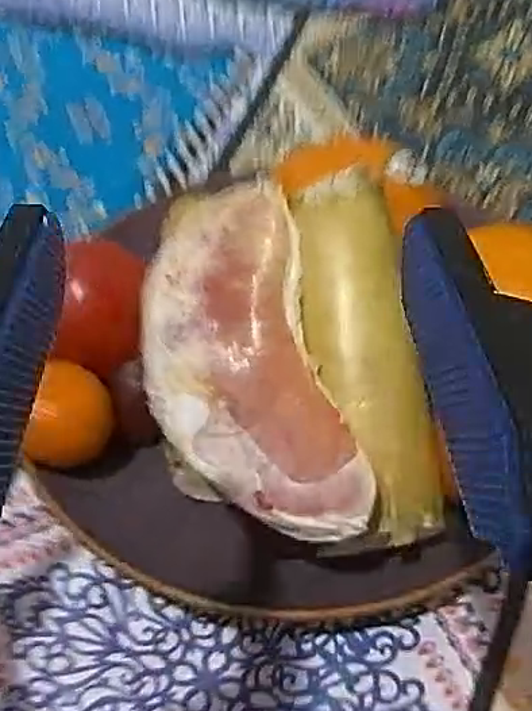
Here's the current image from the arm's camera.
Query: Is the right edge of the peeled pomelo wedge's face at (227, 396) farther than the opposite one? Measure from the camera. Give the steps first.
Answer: Normal (right, down, forward): x=-0.18, y=-0.38, z=-0.91
Result: no
